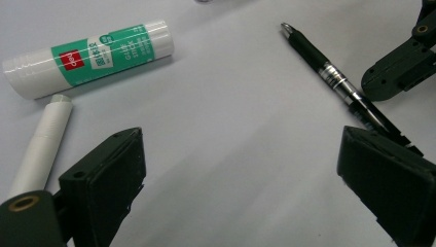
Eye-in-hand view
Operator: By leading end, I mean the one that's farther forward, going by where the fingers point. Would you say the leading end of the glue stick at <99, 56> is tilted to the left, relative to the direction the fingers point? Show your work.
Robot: Ends: right <169, 33>; left <11, 85>
Axis, left to right (right, down, forward): (0.86, -0.42, 0.28)
Fingers: (0.00, -0.30, 0.95)
Result: no
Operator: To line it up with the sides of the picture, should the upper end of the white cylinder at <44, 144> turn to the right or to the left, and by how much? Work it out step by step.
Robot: Ends: upper <63, 95>; lower <23, 198>
Result: turn it 21° left
